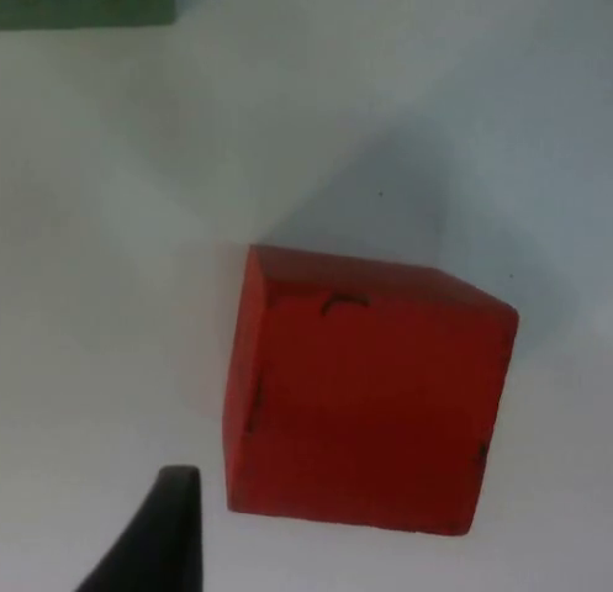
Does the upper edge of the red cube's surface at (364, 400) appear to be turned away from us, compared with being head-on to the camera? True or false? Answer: False.
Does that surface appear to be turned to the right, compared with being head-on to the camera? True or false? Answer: True.
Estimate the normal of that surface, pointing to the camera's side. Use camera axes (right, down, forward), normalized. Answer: (0.11, 0.18, -0.98)
